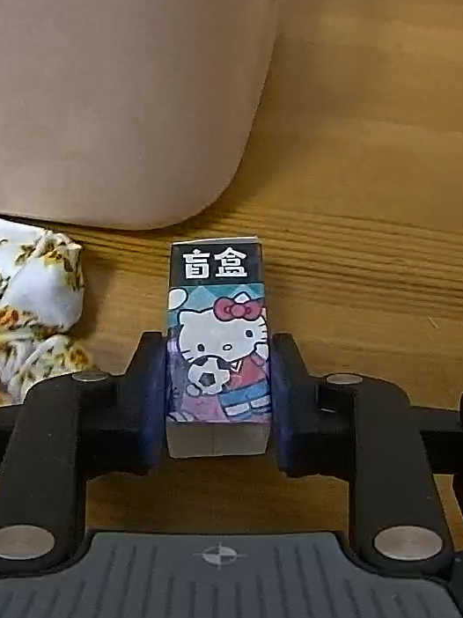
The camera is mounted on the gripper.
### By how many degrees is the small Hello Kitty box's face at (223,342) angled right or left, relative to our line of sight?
2° left

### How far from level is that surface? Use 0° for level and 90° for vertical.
3°

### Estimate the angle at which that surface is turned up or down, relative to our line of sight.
31° up

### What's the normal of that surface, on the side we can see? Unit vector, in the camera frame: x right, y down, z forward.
(-0.01, -0.56, -0.83)

